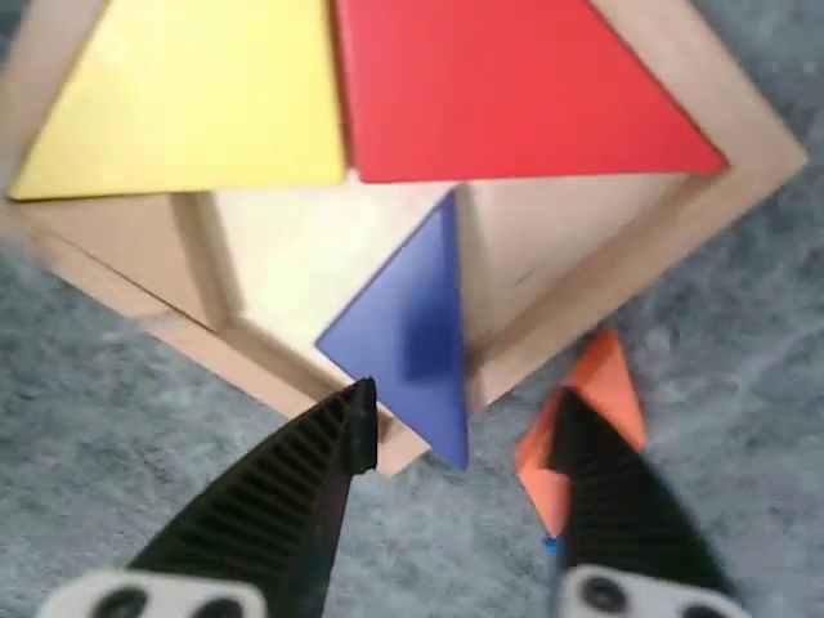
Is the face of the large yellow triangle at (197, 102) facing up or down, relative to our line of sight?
Down.
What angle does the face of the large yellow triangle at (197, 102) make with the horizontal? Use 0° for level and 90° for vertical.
2 degrees.
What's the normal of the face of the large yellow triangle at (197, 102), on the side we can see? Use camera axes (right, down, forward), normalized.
(-0.06, 0.52, -0.85)
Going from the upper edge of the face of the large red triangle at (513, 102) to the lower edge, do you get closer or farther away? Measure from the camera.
Farther away.
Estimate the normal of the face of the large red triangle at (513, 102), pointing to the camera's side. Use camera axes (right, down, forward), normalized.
(-0.05, 0.52, -0.85)
